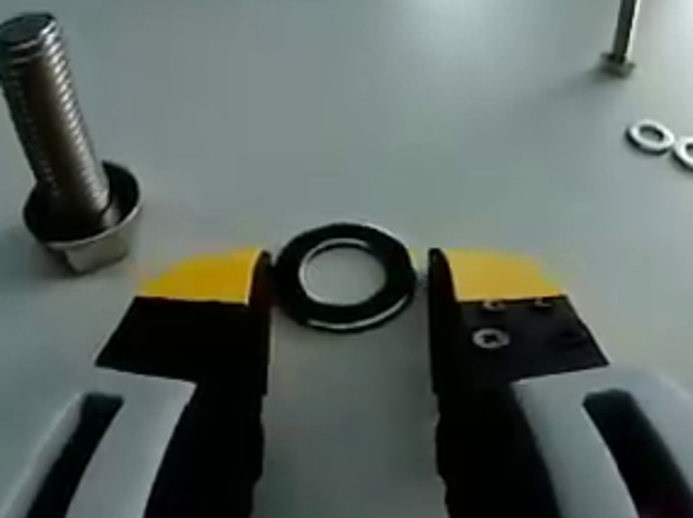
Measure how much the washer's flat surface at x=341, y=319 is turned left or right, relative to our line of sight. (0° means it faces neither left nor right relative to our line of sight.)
2 deg left.

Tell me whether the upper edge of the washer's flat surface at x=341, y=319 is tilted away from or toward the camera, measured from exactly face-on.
Away.

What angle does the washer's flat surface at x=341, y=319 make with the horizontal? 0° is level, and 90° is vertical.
1 deg.

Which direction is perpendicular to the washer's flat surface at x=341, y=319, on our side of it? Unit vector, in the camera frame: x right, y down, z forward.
(-0.03, -0.65, -0.76)

